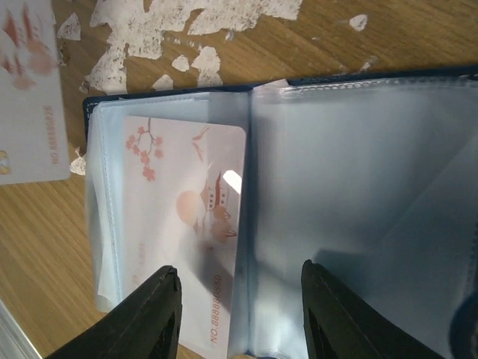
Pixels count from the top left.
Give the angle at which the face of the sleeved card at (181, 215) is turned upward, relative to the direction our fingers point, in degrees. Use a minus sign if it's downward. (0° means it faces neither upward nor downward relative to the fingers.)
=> 16
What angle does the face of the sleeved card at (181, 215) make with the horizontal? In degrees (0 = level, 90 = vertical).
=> 2°.
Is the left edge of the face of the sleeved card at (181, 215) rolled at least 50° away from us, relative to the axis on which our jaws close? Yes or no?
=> No.
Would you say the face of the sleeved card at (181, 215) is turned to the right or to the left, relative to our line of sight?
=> Left.
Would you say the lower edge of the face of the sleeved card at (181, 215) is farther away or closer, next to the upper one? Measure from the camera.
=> Farther away.
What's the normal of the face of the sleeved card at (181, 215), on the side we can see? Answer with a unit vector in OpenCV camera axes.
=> [-0.47, 0.16, -0.87]
